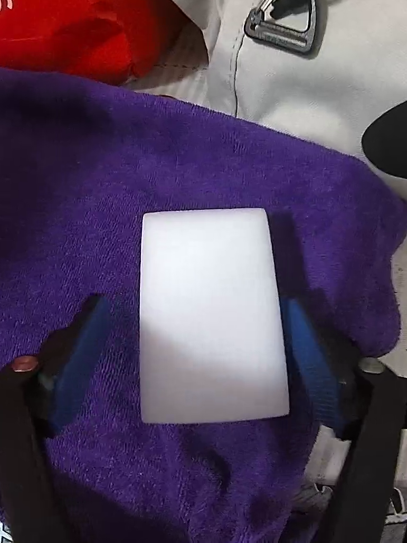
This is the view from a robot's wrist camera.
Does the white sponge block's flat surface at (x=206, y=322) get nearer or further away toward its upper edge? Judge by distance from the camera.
Further away.
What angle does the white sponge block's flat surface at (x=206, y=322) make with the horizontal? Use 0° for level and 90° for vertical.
2 degrees.
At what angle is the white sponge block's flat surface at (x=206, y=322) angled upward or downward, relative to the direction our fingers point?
Up by 42 degrees.
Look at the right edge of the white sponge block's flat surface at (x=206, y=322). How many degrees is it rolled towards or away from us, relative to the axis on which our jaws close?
Towards by 3 degrees.
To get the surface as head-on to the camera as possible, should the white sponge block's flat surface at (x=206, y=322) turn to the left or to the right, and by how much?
Turn it right by 2 degrees.
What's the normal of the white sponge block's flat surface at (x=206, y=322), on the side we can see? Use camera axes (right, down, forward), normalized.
[-0.04, -0.30, -0.95]
